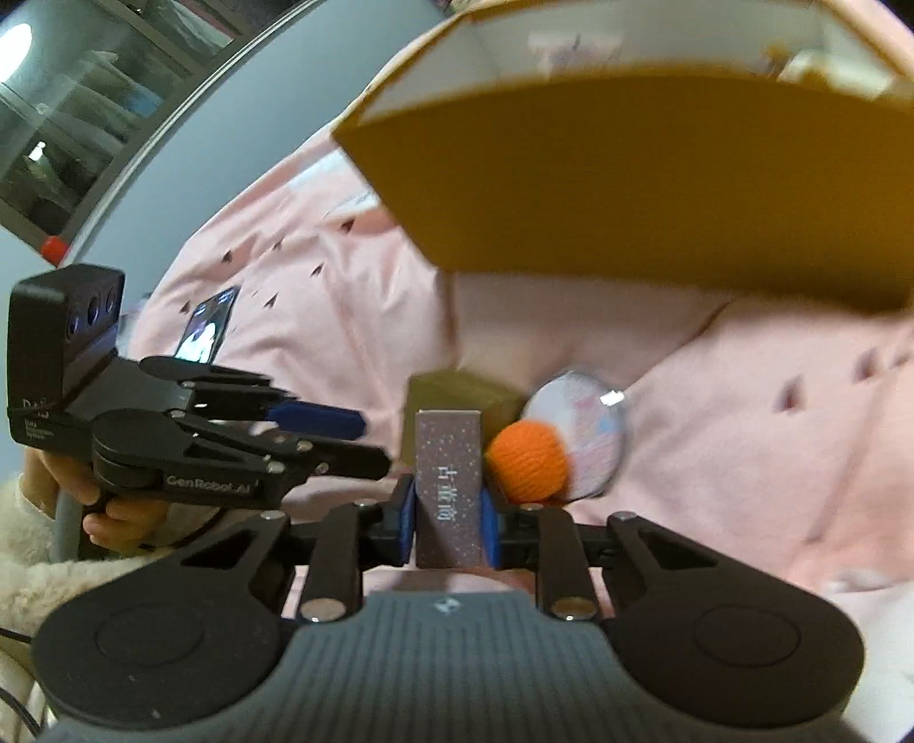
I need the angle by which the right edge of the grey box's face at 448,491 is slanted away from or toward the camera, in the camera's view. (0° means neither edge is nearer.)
4° toward the camera
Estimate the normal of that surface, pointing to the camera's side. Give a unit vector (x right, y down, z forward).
x=-0.04, y=-0.24, z=-0.97
